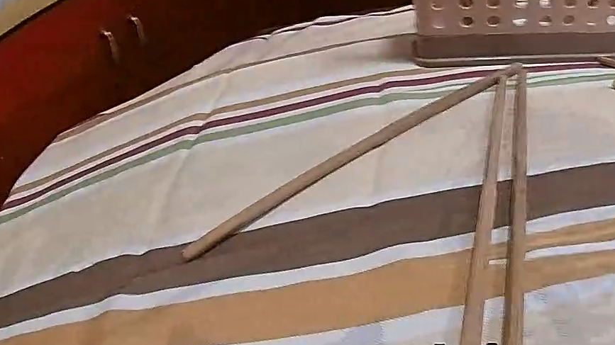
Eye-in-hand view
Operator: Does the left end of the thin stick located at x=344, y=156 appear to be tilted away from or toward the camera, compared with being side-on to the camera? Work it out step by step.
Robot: Ends: left x=183, y=259; right x=515, y=69
Axis, right to left (right, down, forward): x=-0.81, y=0.46, z=-0.36
Result: toward
